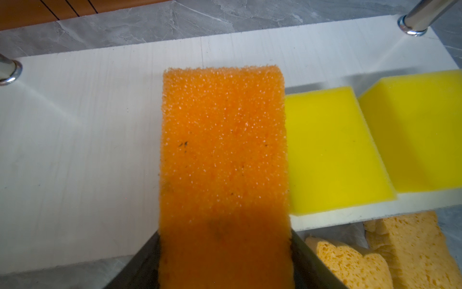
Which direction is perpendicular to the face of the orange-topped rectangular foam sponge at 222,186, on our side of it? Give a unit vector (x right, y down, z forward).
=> (0.00, -0.13, -0.99)
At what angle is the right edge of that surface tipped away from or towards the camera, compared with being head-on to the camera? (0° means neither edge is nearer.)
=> towards by 3°
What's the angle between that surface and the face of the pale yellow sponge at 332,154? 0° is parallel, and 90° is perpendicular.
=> 9°
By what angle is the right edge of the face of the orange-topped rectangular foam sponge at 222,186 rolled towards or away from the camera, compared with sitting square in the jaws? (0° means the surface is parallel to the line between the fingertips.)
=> towards by 2°
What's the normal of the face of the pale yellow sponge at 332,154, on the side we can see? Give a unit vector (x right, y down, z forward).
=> (0.02, -0.29, -0.96)
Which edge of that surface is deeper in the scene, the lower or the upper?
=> upper
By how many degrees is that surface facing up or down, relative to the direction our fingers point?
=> up by 44°
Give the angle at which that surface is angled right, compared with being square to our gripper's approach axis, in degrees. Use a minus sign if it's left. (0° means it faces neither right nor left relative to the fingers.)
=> -2
